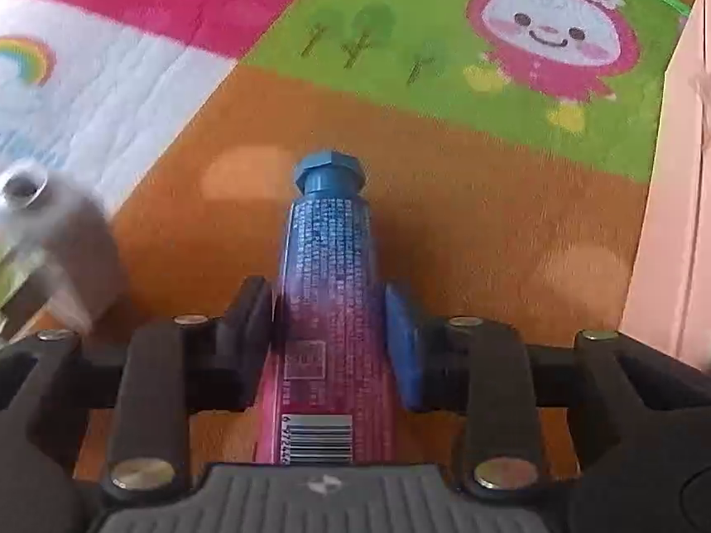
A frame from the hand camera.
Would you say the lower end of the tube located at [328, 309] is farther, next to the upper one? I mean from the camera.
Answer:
No.
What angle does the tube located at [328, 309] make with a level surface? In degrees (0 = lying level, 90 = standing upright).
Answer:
10 degrees.
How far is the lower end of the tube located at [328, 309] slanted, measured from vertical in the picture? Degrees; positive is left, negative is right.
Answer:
-2
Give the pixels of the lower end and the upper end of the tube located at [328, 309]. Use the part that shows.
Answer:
[333, 465] and [323, 151]
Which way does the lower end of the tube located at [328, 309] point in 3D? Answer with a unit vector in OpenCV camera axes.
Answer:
[0.06, 0.72, -0.69]
